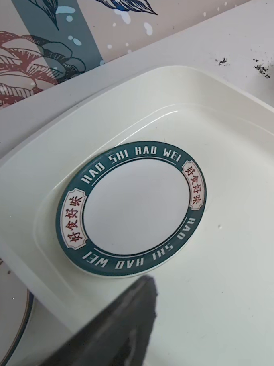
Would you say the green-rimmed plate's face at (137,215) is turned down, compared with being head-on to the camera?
no
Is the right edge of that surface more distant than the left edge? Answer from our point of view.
no
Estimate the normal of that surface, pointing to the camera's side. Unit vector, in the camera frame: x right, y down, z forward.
(-0.17, -0.50, -0.85)
